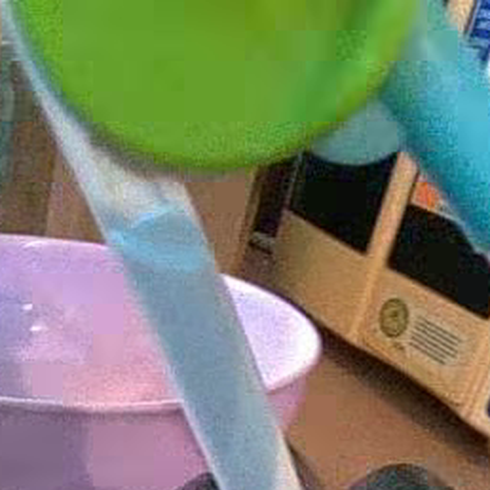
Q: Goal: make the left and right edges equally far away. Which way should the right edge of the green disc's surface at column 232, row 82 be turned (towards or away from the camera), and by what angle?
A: Turn it towards the camera by 3 deg
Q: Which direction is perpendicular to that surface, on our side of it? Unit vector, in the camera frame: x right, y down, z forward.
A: (0.07, 0.23, -0.97)
